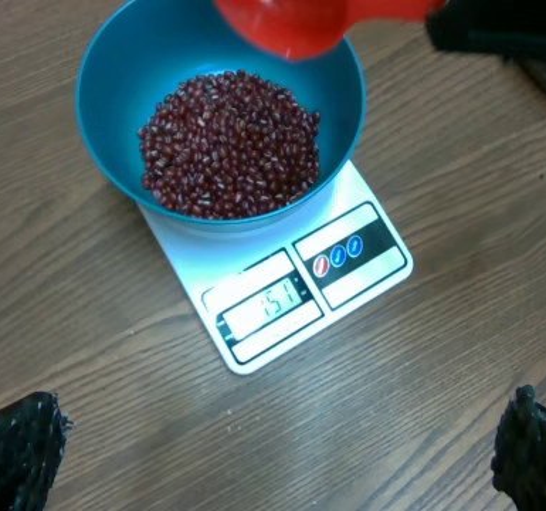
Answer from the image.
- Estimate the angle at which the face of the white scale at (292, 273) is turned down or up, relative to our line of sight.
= Up by 9°.
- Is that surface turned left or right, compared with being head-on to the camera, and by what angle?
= Right by 7°.
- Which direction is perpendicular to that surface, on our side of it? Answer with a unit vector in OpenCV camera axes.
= x=0.07, y=-0.20, z=-0.98
